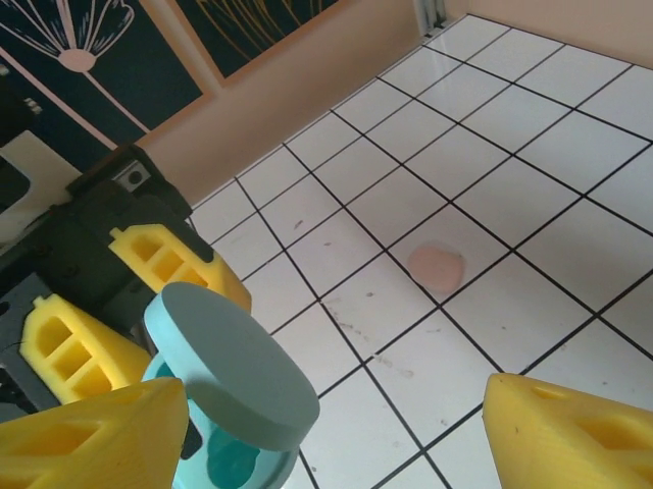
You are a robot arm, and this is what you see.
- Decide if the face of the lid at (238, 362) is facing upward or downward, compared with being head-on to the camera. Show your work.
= Normal (right, down, forward): [0.66, -0.74, -0.13]
Result: upward
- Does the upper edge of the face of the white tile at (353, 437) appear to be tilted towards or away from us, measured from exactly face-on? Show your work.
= Normal (right, down, forward): [-0.35, -0.56, -0.75]
Result: away from us
